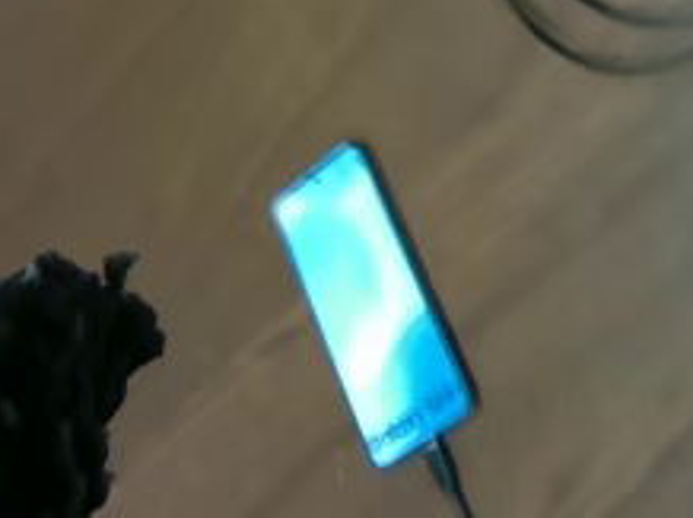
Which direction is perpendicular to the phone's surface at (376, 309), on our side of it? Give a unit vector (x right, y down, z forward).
[-0.68, 0.09, -0.73]
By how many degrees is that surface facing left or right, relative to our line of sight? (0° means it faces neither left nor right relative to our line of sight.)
41° left.
